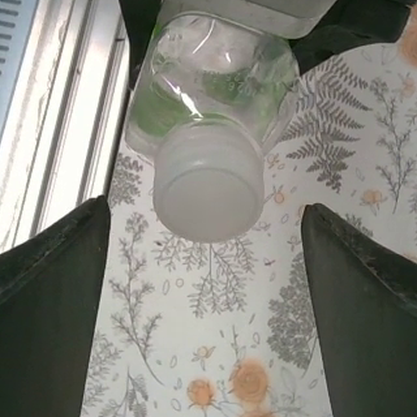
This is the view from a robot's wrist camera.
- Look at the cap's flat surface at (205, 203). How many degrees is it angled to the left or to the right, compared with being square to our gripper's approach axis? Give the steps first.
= Normal (right, down, forward): [0.04, 0.66, -0.75]
Fingers: [0.01, -0.83, 0.55]
Result: Right by 3°.
